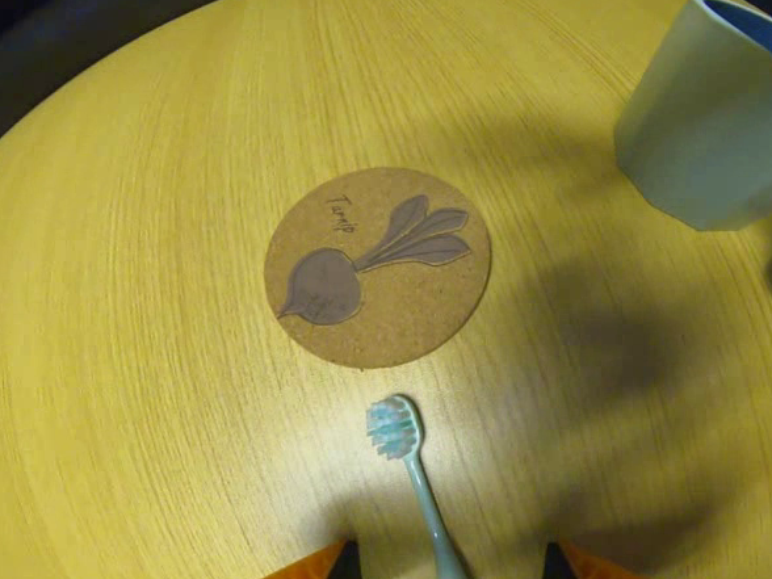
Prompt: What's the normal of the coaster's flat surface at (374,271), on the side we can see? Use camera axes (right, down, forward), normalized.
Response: x=-0.17, y=-0.31, z=-0.93

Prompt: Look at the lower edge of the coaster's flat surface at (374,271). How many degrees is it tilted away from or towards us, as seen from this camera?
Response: towards by 22 deg

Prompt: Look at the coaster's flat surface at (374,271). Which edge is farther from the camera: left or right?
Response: left

